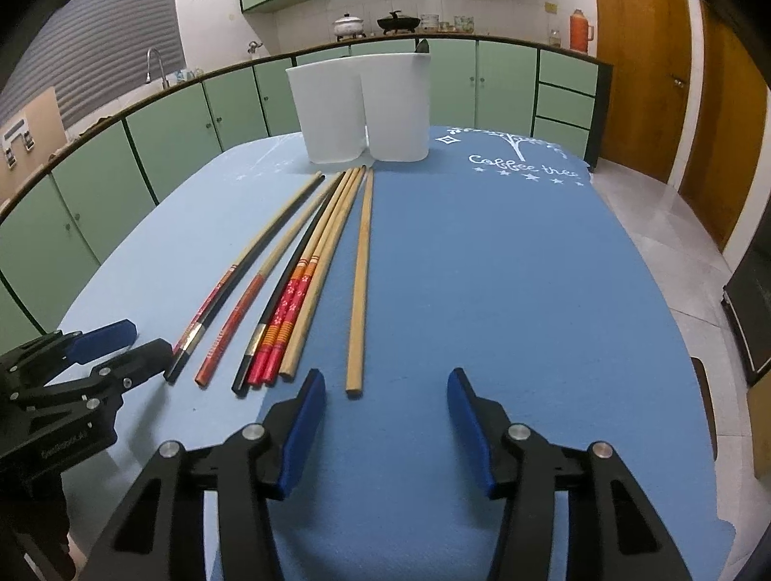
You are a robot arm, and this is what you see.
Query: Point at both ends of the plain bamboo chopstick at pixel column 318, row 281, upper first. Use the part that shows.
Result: column 357, row 184 and column 284, row 379
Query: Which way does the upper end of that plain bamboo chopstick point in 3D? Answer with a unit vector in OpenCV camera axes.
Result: x=0.11, y=-0.71, z=0.69
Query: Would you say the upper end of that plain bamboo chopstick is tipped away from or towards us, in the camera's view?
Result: away
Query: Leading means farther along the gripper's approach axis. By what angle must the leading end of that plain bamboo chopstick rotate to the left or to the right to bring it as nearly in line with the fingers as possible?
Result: turn it 7 degrees left
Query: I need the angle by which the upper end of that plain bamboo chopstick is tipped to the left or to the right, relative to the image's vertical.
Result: 20 degrees right
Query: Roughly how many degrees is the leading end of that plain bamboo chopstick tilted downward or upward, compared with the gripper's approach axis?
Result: 33 degrees up
